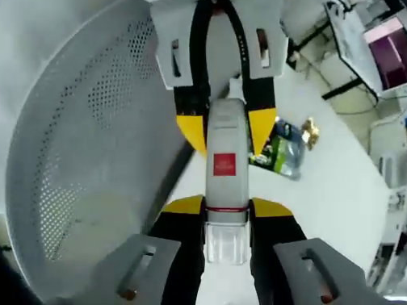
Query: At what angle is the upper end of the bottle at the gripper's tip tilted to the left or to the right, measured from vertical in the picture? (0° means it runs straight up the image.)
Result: 0 degrees
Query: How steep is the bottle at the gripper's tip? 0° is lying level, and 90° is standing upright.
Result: 7 degrees
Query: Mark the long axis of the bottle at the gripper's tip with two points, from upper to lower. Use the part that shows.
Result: (227, 98) and (228, 264)
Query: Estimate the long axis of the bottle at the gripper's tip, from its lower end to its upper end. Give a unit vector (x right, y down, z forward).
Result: x=0.05, y=-0.97, z=0.25
